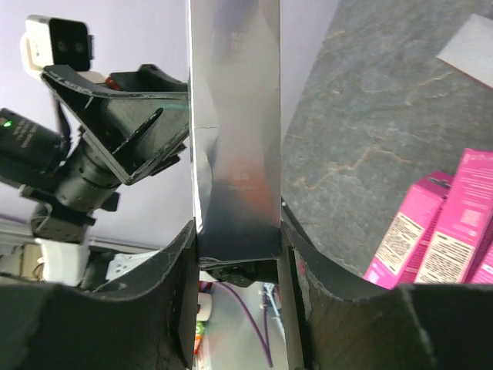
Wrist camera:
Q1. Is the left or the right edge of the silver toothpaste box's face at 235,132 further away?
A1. right

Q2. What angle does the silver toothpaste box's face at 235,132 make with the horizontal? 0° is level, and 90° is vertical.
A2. 83 degrees

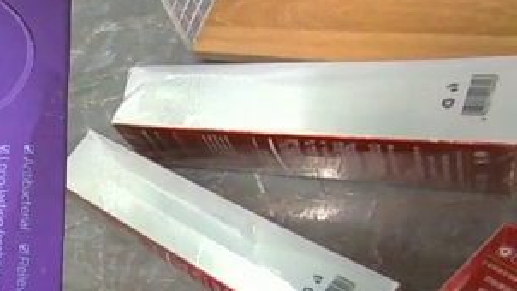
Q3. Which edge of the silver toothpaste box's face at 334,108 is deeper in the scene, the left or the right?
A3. left

